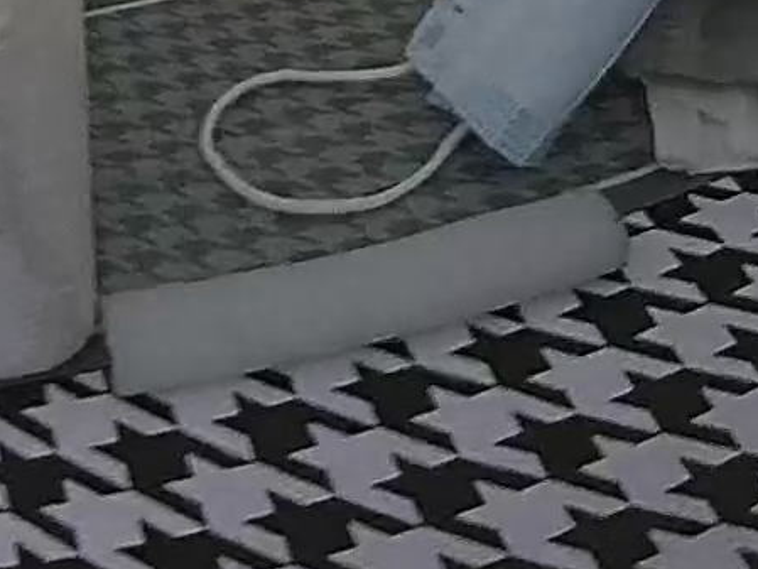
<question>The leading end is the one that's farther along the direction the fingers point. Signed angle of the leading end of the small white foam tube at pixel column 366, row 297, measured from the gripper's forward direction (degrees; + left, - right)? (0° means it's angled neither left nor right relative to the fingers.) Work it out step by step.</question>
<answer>Ends: right column 623, row 218; left column 105, row 355
Axis, left to right (right, down, forward): [0.96, -0.27, 0.11]
Fingers: [-0.01, -0.67, 0.74]
Result: -75</answer>
